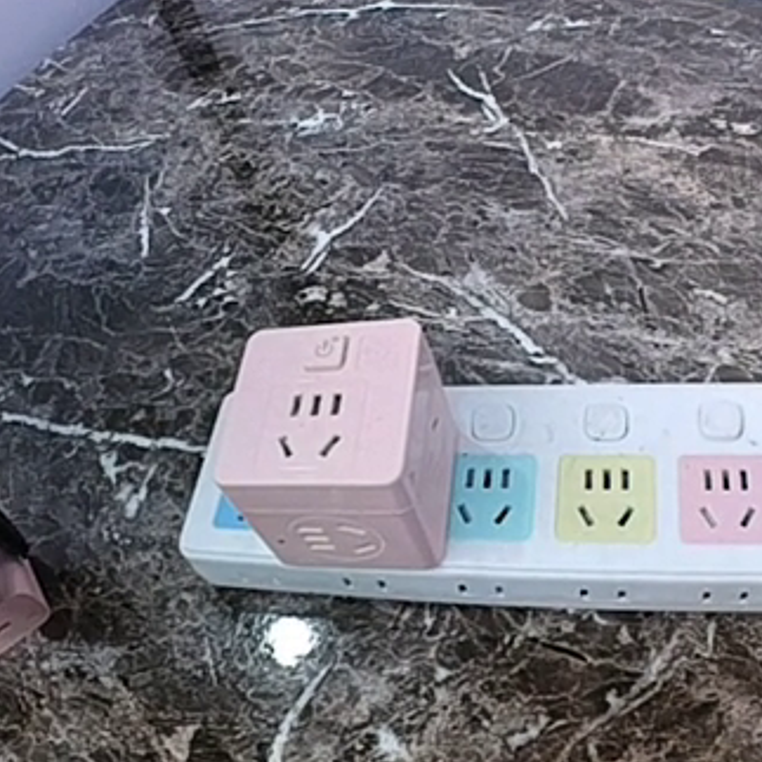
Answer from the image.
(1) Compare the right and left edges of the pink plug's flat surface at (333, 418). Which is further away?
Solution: left
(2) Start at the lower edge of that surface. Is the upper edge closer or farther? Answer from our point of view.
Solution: farther
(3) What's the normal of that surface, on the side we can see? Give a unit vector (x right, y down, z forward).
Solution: x=-0.25, y=-0.58, z=-0.77
